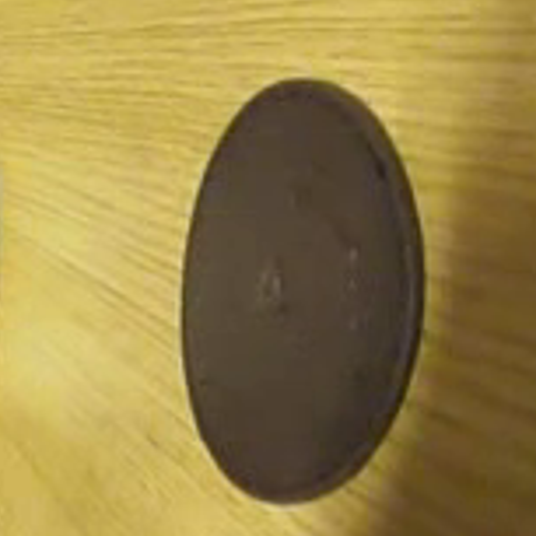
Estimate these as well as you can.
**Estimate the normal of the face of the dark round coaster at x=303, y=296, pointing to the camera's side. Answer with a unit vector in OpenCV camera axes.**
[-0.83, 0.08, -0.56]

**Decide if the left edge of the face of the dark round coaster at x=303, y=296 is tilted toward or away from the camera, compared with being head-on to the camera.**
Away

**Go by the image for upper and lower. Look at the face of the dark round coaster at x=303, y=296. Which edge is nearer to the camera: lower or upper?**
Upper

